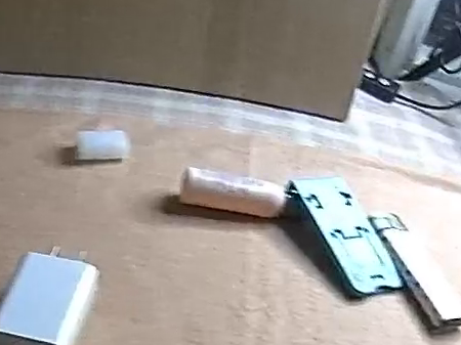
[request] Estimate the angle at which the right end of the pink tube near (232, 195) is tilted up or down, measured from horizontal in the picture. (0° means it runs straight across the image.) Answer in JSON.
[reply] {"direction": "down", "degrees": 11}
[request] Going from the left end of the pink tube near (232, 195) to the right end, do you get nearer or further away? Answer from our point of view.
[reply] further away
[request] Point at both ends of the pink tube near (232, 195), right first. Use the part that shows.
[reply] (287, 206) and (177, 185)
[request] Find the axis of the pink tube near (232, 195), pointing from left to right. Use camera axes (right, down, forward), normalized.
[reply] [0.97, 0.19, 0.17]
